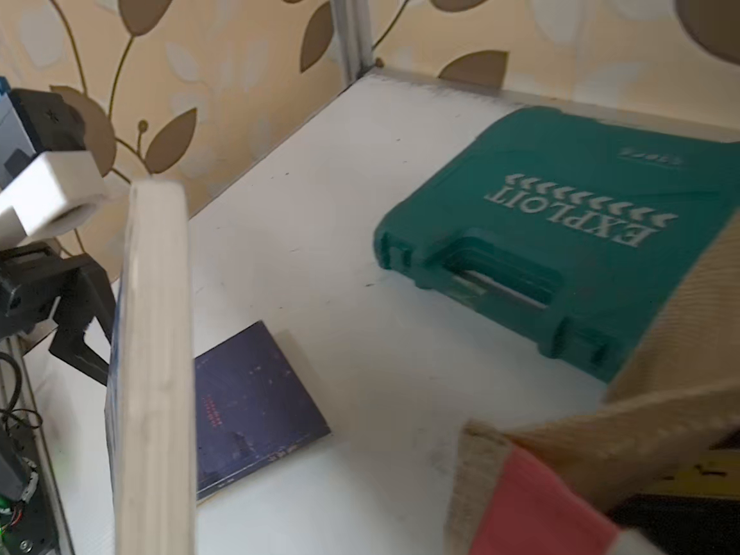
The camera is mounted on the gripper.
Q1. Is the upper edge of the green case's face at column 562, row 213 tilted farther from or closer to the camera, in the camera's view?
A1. Farther

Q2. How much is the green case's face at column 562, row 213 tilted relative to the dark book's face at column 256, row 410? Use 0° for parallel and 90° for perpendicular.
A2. 2°

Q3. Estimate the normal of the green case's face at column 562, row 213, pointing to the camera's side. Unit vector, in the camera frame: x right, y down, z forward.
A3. [-0.15, -0.67, -0.73]

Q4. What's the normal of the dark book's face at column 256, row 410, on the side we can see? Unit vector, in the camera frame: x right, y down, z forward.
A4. [-0.12, -0.69, -0.71]

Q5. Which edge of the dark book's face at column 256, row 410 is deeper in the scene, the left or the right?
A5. Left

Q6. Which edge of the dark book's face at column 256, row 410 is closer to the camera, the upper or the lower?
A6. Lower

